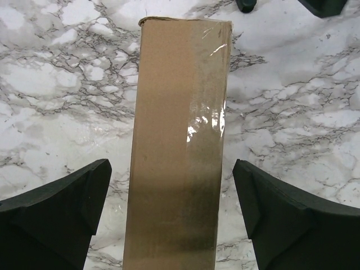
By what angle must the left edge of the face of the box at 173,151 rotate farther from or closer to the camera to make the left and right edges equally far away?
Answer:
Turn it 5° closer to the camera
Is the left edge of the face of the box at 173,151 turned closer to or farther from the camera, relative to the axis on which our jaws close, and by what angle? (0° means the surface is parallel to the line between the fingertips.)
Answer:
2° farther
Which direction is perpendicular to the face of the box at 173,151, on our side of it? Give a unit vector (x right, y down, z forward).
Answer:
(-0.05, -0.04, -1.00)
